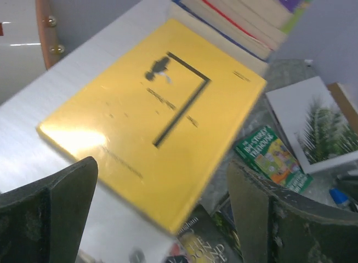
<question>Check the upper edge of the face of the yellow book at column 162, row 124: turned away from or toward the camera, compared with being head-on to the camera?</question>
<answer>away from the camera</answer>
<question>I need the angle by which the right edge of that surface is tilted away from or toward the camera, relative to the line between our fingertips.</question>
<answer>away from the camera by 13°</answer>
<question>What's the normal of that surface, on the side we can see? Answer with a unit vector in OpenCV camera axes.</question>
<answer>x=0.25, y=-0.45, z=-0.86</answer>
